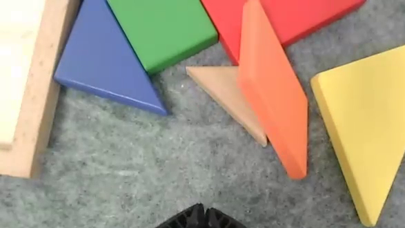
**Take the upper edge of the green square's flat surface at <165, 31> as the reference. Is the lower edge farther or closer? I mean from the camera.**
Closer

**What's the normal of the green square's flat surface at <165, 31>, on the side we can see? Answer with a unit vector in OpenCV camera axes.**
(0.01, -0.18, -0.98)

